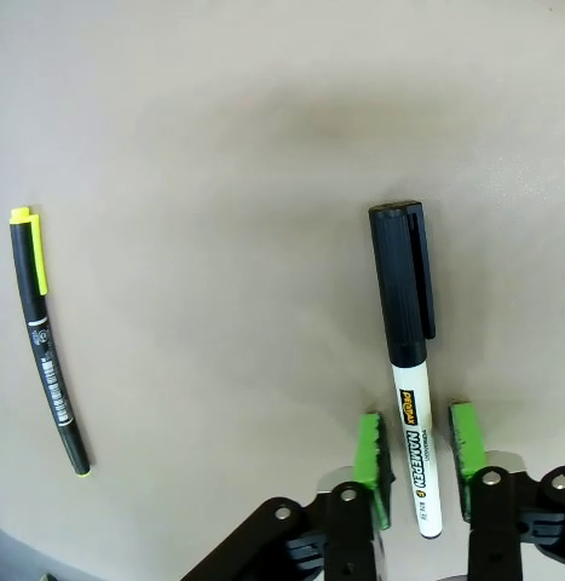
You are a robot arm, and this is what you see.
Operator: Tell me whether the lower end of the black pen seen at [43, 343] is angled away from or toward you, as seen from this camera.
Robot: Away from me
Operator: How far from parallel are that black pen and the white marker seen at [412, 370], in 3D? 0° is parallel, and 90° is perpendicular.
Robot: 11°
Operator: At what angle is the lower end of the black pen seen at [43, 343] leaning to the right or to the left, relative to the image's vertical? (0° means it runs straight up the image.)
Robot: To the right by 13°
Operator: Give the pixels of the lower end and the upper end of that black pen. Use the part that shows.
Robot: [84, 475] and [22, 207]
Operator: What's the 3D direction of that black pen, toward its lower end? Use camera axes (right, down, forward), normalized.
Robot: [0.00, 0.94, 0.34]
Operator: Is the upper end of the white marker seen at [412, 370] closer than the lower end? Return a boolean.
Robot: True
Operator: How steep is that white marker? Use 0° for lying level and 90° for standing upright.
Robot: 0°
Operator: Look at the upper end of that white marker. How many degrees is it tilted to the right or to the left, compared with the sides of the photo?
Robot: To the left by 6°
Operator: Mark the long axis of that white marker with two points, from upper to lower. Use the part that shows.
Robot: [394, 202] and [428, 538]
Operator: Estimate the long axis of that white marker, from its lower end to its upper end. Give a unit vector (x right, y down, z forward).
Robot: [-0.19, -0.94, -0.28]
